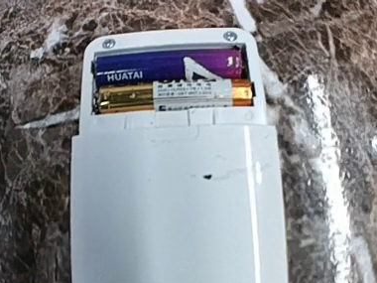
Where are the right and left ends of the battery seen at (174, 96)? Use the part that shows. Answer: (252, 93) and (96, 103)
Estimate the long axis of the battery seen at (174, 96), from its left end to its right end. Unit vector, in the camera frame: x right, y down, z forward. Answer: x=0.99, y=-0.04, z=-0.11
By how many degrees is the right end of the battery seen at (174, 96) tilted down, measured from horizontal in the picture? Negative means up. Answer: -4
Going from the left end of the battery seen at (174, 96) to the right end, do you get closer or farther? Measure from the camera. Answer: Closer.
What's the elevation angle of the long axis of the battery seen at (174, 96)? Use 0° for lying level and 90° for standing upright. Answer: 1°.
